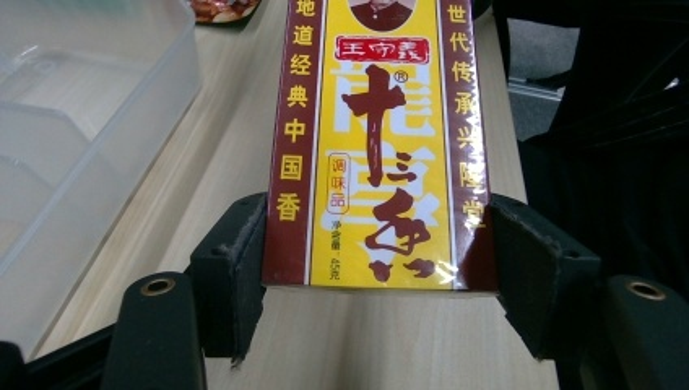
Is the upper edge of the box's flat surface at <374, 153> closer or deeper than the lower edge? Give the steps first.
Normal (right, down, forward): (-0.01, -0.30, -0.95)
Result: deeper
